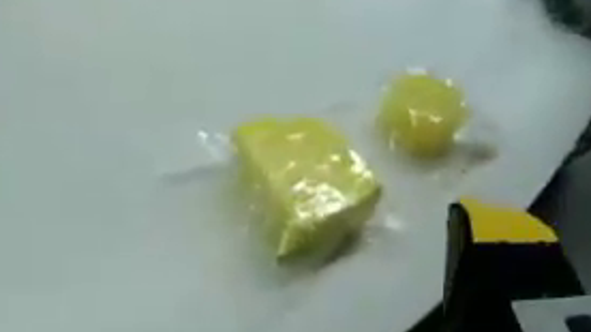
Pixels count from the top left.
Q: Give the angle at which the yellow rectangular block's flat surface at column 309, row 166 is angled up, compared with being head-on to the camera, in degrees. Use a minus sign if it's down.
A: 43
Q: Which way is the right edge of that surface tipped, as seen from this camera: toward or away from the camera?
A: away from the camera
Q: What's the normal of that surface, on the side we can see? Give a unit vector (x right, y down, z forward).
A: (0.31, -0.65, -0.70)
